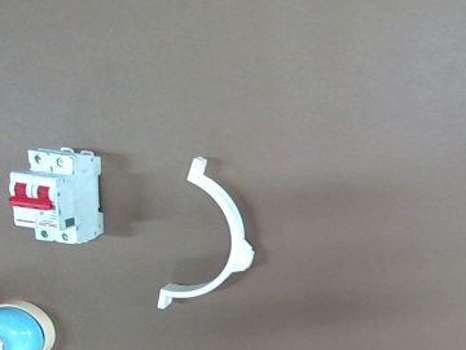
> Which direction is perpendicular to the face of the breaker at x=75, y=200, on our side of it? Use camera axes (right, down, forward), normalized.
x=0.93, y=0.11, z=-0.35
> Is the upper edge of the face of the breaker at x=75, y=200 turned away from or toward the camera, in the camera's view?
Toward the camera.
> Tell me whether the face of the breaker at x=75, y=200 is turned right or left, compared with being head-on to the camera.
Right.
